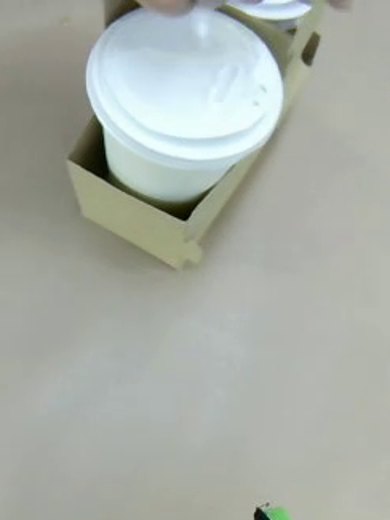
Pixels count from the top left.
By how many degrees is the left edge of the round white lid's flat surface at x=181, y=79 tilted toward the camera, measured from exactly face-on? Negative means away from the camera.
7
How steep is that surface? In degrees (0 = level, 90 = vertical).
5 deg.
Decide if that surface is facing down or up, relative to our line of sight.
Up.
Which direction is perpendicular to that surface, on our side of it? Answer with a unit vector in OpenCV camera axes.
x=0.13, y=-0.20, z=-0.97
